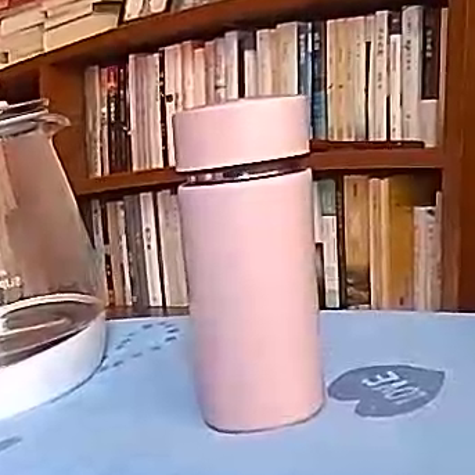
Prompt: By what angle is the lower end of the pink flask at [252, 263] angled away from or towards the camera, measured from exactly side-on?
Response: away by 11 degrees

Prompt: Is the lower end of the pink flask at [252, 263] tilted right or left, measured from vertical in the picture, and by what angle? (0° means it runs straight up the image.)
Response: right by 4 degrees

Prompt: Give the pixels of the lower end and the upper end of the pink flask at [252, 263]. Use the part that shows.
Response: [268, 428] and [244, 99]

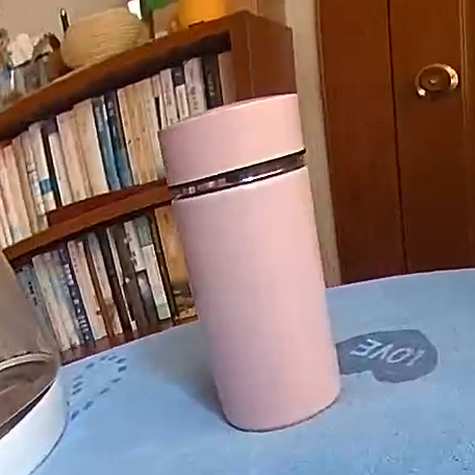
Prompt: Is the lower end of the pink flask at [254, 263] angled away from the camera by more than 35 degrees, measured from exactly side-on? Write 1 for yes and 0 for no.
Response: 0

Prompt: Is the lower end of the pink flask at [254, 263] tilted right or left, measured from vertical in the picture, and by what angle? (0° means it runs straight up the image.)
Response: right by 9 degrees

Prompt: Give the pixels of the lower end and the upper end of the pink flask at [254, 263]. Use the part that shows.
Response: [284, 425] and [234, 103]

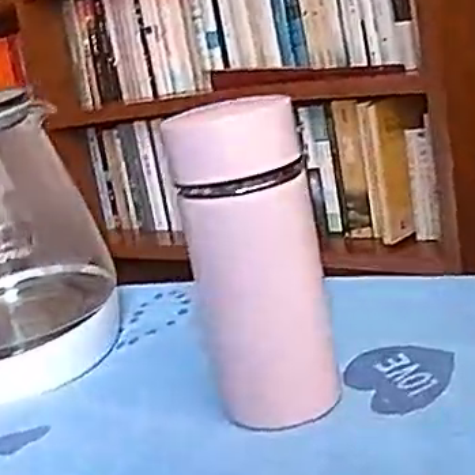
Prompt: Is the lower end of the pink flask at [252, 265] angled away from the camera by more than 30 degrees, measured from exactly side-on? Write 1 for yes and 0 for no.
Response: 0

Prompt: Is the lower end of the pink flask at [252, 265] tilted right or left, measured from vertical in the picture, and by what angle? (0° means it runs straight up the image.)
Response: right by 9 degrees

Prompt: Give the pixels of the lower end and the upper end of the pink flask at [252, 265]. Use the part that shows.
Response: [278, 431] and [227, 99]

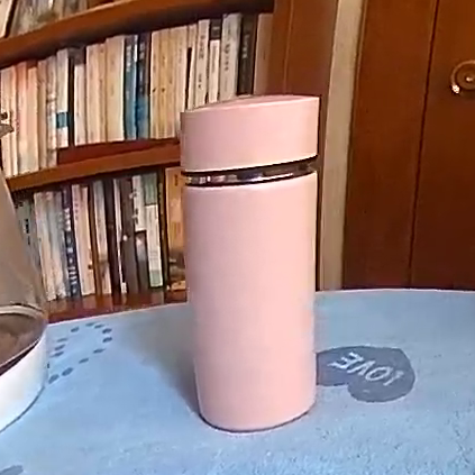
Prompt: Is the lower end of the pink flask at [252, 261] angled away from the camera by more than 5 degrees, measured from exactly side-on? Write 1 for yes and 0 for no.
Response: 1

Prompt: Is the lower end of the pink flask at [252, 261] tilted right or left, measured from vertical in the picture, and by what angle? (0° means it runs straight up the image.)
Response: 0 degrees

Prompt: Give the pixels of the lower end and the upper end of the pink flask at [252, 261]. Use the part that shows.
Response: [258, 429] and [258, 96]

